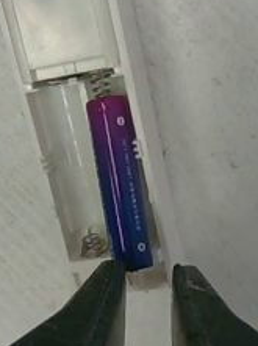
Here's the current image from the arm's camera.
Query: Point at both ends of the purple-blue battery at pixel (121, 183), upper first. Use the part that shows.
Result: (107, 96) and (135, 270)
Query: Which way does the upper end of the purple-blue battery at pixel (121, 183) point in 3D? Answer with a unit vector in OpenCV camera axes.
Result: (-0.16, -0.99, -0.06)
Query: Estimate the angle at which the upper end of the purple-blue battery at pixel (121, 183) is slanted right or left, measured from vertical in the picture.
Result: 9 degrees left.
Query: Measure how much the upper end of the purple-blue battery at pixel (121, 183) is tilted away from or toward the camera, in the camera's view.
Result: 4 degrees toward.
